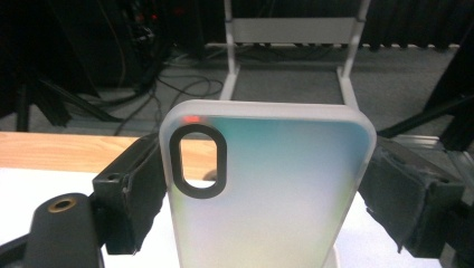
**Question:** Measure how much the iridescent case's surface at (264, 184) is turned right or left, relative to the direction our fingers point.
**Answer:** 0 deg

